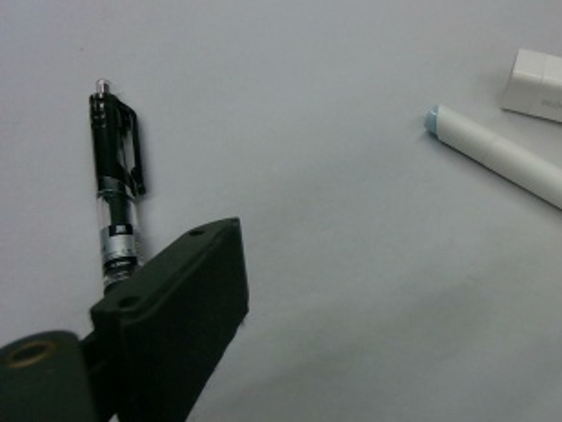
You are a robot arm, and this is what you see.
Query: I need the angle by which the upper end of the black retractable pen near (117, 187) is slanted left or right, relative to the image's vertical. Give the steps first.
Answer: Ends: upper (111, 81); lower (122, 289)
Result: left by 3 degrees
